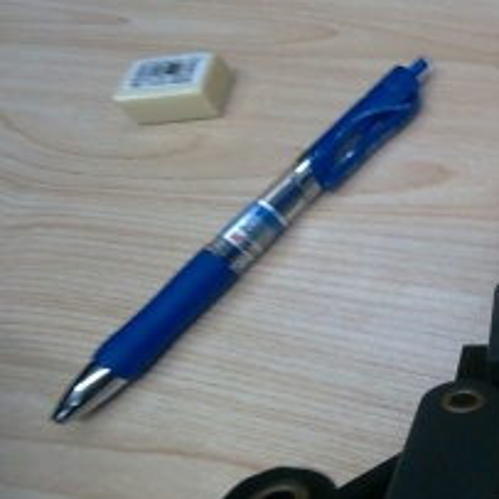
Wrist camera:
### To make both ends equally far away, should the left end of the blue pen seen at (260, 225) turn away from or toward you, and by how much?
Turn it away from me by 10°.

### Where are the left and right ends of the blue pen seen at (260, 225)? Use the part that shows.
(56, 420) and (429, 65)

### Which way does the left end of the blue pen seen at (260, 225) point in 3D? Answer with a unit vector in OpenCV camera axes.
x=-0.68, y=0.73, z=-0.11

